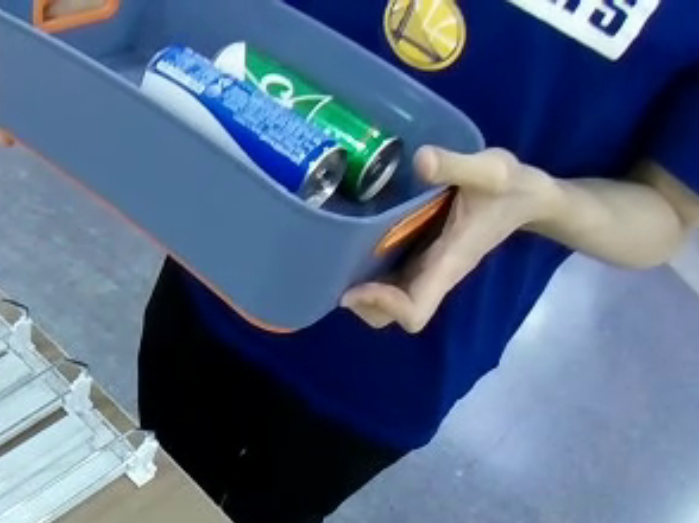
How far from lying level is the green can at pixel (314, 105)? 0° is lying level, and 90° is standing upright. 2°.
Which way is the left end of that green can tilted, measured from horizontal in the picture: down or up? Up.
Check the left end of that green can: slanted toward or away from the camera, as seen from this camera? Away from the camera.
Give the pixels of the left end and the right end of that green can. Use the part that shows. (226, 44) and (398, 171)
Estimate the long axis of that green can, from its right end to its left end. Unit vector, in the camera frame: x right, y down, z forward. [-0.68, -0.62, 0.38]
